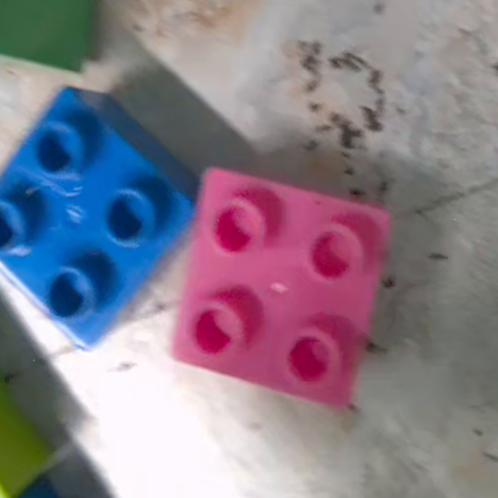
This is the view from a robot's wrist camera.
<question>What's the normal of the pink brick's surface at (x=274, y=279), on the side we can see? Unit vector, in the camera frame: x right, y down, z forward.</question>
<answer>x=-0.15, y=0.17, z=-0.97</answer>
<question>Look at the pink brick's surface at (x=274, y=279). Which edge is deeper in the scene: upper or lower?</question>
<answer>The lower edge</answer>
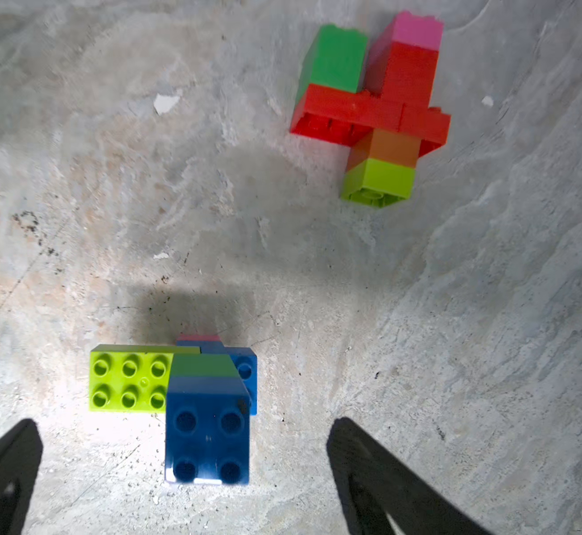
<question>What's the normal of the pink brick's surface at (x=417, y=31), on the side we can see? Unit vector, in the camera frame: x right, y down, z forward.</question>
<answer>x=0.32, y=-0.09, z=-0.94</answer>
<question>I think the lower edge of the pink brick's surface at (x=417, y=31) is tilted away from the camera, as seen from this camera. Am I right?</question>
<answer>No</answer>
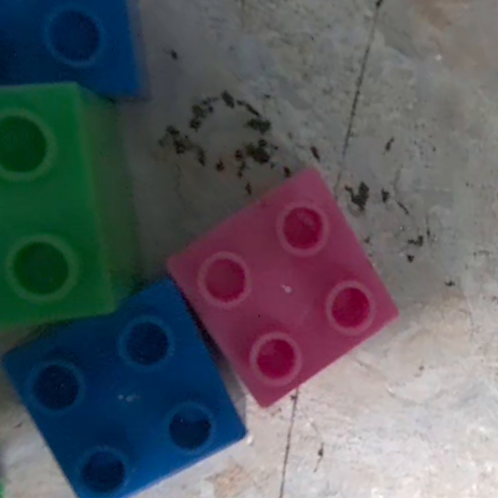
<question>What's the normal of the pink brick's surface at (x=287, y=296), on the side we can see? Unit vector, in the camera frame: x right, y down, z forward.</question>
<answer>x=0.14, y=0.14, z=-0.98</answer>
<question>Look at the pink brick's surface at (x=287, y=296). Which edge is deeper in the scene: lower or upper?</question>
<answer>The lower edge</answer>
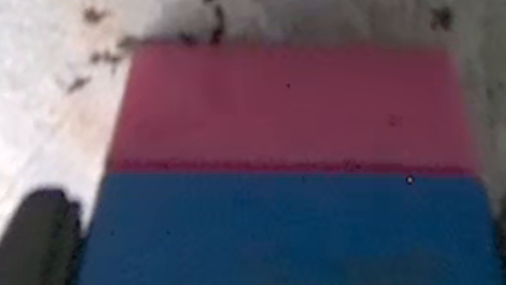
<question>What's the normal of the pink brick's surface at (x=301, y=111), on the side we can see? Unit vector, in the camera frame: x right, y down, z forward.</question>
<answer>x=0.04, y=-0.90, z=-0.44</answer>
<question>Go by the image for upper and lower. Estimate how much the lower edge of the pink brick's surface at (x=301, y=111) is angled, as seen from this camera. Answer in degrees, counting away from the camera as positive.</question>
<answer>-65</answer>
